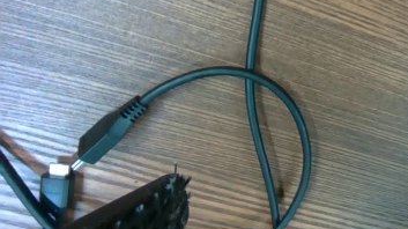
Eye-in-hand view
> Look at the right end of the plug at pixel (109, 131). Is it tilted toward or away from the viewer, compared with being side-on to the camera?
toward
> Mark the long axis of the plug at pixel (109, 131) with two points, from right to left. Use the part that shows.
(142, 99) and (72, 167)
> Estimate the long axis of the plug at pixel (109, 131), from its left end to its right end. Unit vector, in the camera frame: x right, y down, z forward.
[0.66, -0.71, -0.26]
